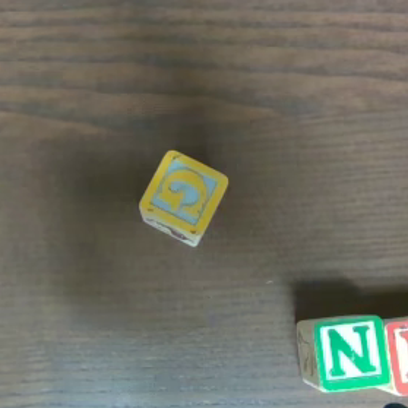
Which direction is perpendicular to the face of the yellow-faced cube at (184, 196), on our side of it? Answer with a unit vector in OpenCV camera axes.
(0.07, -0.23, -0.97)

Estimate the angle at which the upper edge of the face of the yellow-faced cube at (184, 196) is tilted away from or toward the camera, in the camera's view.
Away by 14°.

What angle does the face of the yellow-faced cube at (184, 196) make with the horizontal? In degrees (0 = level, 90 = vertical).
0°.

